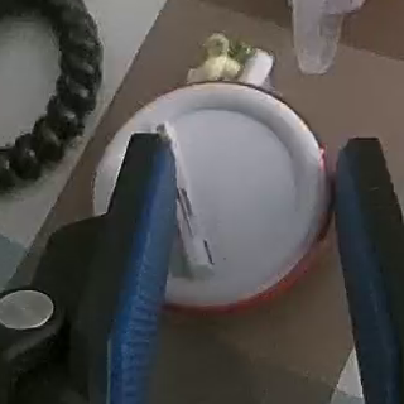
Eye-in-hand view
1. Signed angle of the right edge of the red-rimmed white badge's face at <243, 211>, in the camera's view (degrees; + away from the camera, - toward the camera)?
-8
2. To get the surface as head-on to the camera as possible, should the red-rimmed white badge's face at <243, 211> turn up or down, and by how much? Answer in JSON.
{"turn": "down", "degrees": 9}
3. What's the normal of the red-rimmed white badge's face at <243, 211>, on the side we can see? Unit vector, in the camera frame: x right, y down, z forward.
(-0.18, -0.16, -0.97)
